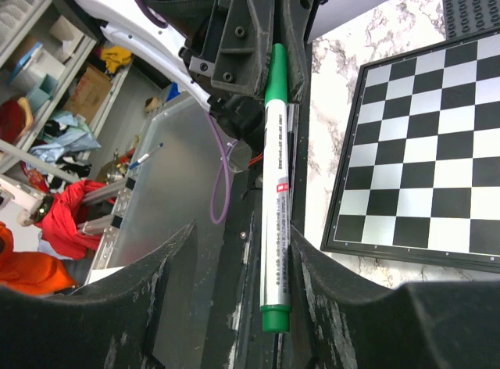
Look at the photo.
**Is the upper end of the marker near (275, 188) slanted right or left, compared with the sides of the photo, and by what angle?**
0°

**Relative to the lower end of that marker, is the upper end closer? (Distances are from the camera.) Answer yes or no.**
no

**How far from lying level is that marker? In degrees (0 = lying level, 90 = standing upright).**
3°

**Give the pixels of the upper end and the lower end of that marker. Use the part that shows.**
(276, 44) and (273, 331)

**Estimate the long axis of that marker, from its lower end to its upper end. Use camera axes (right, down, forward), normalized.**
[0.05, -0.87, 0.48]

